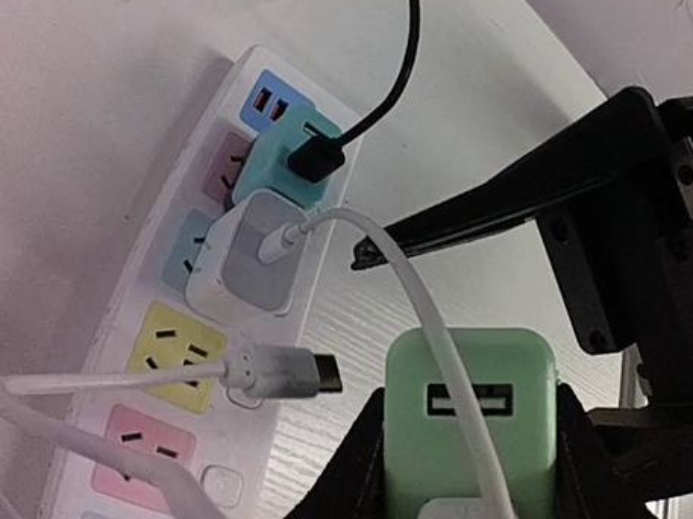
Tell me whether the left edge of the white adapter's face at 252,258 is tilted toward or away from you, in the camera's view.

Toward

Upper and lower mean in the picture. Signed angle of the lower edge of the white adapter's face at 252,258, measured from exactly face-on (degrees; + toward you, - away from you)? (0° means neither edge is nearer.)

16

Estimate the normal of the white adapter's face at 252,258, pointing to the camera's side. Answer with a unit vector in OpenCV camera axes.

x=0.46, y=-0.27, z=-0.85

